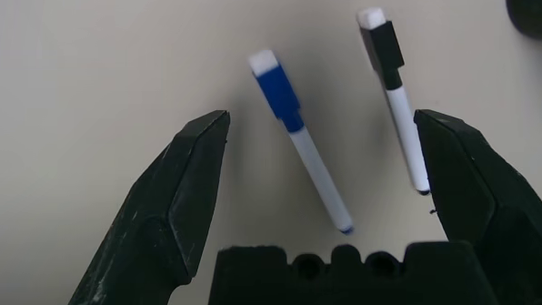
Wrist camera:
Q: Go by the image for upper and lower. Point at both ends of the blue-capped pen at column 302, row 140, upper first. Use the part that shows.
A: column 259, row 52 and column 348, row 234
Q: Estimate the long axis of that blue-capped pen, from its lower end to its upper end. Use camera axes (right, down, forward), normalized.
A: x=-0.41, y=-0.72, z=-0.56
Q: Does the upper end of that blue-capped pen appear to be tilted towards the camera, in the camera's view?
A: Yes.
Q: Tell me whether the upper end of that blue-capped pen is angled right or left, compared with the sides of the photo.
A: Left.
